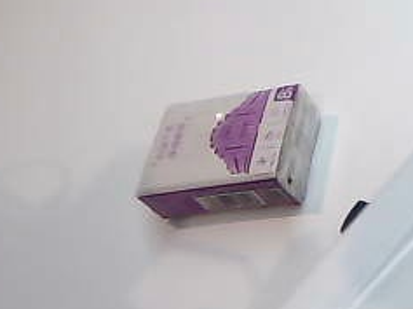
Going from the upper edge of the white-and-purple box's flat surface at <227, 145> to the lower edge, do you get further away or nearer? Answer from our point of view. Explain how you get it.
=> Normal (right, down, forward): (-0.51, -0.56, -0.65)
Result: Nearer.
